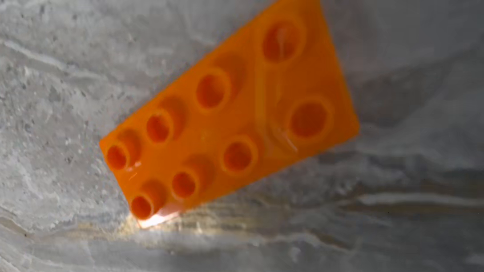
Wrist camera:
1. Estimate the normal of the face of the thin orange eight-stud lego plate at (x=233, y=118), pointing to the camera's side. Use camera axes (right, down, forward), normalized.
(-0.19, 0.10, -0.98)
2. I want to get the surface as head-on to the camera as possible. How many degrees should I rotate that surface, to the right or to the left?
turn it right by 12 degrees
